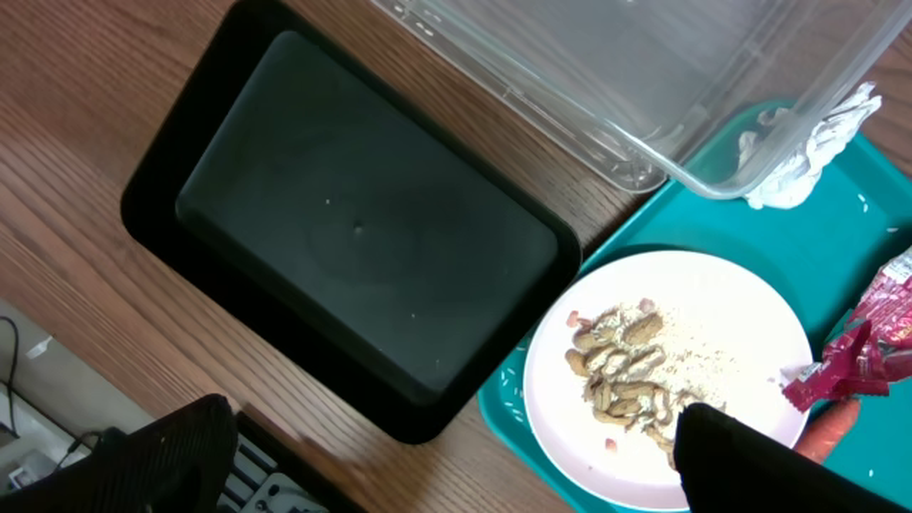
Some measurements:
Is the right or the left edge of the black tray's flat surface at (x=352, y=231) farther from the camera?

the left edge

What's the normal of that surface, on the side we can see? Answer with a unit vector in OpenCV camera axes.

x=-0.10, y=0.15, z=-0.98

